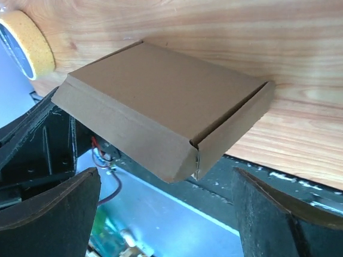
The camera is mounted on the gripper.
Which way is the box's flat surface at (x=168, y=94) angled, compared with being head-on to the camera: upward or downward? Up.
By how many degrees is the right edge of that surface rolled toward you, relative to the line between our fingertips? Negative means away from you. 2
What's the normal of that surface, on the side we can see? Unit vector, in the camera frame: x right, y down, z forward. x=-0.03, y=-0.78, z=-0.63
